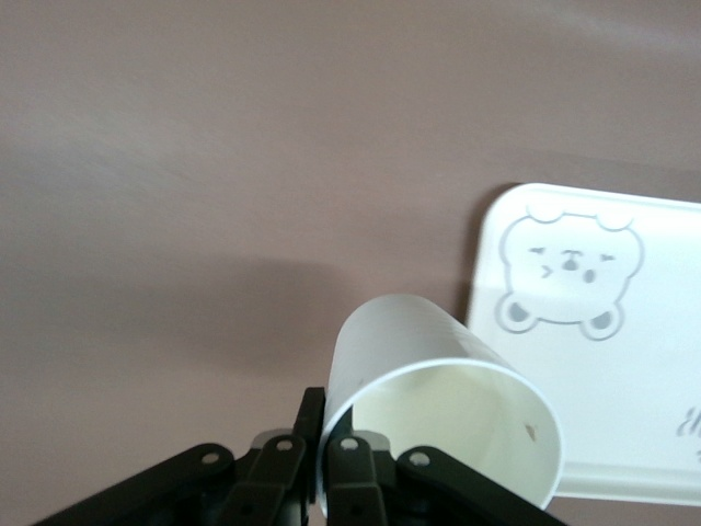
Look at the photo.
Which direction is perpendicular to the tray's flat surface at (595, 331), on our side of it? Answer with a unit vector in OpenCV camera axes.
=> x=0.05, y=0.14, z=-0.99
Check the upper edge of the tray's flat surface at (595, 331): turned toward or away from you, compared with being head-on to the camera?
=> toward
